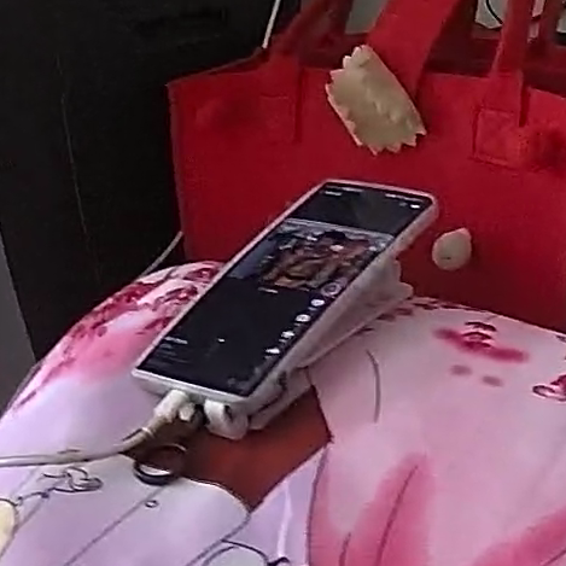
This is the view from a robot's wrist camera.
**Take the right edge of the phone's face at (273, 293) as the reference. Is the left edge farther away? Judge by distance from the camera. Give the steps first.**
Normal (right, down, forward): [-0.24, -0.77, -0.59]
Result: Yep

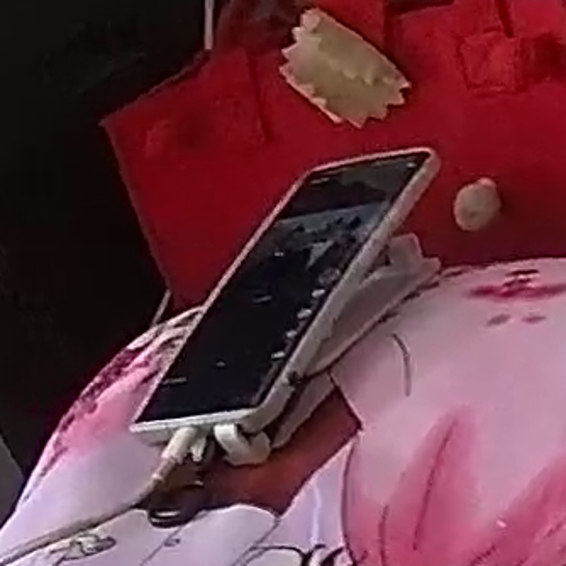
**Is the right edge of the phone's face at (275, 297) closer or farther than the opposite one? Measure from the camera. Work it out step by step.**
Normal (right, down, forward): [-0.47, -0.73, -0.50]
Result: Closer

